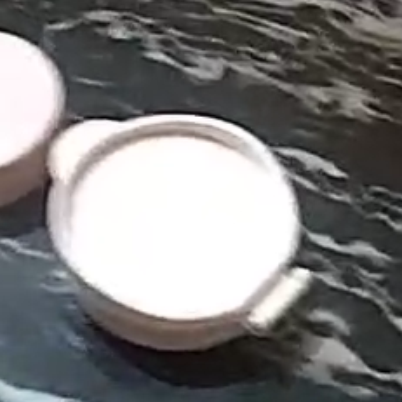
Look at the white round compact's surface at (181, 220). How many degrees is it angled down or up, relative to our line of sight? up by 36 deg
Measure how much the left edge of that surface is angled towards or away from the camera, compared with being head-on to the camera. towards by 1 deg
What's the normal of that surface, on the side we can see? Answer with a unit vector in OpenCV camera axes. x=0.03, y=-0.60, z=-0.80
